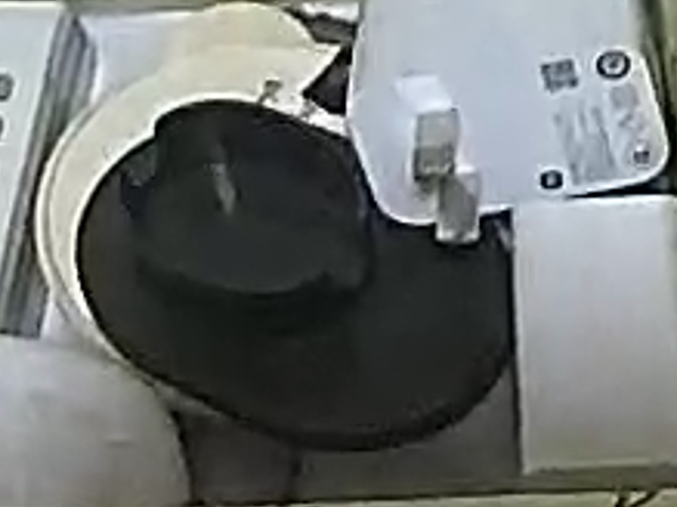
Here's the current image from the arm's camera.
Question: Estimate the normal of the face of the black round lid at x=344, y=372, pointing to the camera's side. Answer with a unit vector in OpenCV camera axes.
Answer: (-0.13, -0.20, -0.97)

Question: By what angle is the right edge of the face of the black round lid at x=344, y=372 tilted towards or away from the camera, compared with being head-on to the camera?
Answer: towards the camera by 8 deg

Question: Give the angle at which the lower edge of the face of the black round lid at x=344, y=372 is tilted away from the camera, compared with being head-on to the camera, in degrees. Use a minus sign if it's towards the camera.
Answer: -8

